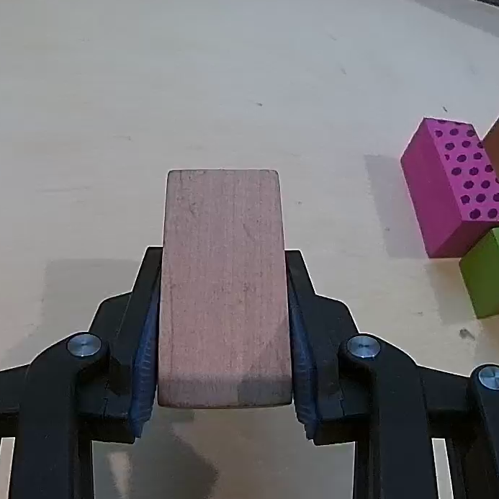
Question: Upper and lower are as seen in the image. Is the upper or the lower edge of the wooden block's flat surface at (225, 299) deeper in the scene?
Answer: the upper edge

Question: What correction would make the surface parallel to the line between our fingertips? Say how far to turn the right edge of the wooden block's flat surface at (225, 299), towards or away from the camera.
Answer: turn it towards the camera by 1°

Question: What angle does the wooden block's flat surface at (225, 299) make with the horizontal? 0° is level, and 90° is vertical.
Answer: 7°

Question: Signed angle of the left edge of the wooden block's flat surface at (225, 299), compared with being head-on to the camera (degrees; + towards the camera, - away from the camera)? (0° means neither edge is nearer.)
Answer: 3

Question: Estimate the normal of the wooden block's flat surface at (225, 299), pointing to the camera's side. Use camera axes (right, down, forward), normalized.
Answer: x=0.10, y=-0.40, z=-0.91

